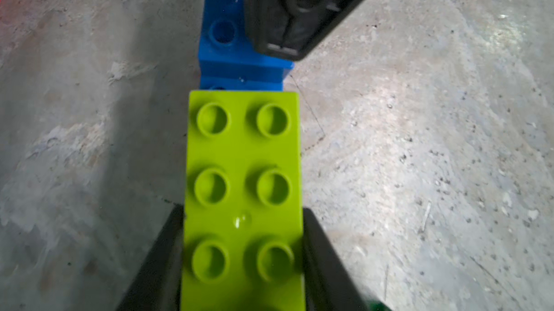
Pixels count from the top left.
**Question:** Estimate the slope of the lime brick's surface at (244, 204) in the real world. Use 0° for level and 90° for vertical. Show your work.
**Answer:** Normal (right, down, forward): [0.13, 0.05, -0.99]
Up: [0.19, 0.00, -0.98]
Result: 4°

